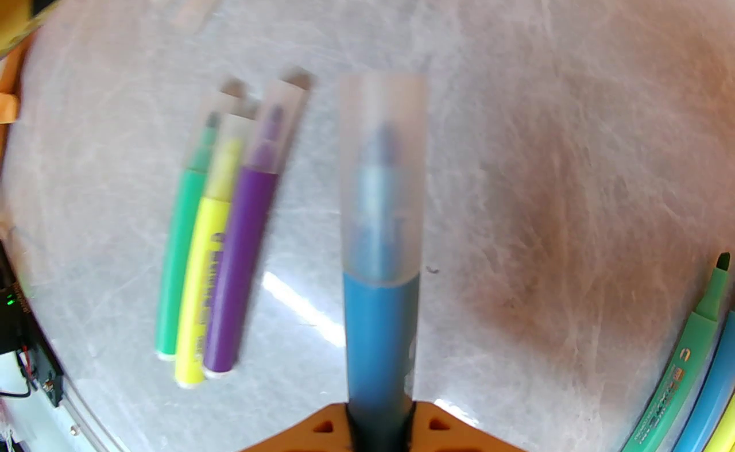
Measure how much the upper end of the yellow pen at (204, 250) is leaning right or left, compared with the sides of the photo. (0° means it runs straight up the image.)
11° right
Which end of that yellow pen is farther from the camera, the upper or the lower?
lower
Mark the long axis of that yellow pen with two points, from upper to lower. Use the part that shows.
(238, 114) and (186, 388)
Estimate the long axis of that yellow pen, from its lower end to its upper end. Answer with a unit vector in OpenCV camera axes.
[0.28, -0.96, -0.11]
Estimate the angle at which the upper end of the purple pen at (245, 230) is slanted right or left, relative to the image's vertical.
14° right
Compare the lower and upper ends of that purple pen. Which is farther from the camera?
lower
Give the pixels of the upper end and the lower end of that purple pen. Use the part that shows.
(288, 83) and (216, 379)
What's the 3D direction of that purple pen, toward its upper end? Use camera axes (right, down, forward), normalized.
[0.29, -0.95, -0.10]
